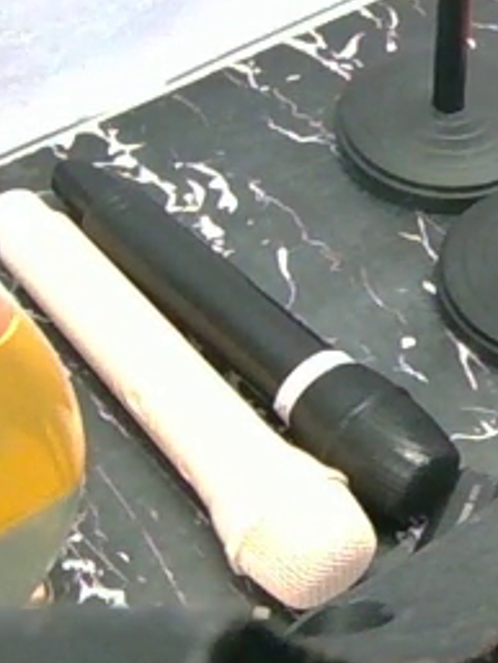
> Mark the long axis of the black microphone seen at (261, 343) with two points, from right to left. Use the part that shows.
(444, 502) and (57, 165)
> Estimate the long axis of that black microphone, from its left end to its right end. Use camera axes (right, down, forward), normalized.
x=0.60, y=0.57, z=-0.57
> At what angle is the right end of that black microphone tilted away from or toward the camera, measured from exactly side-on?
35° toward
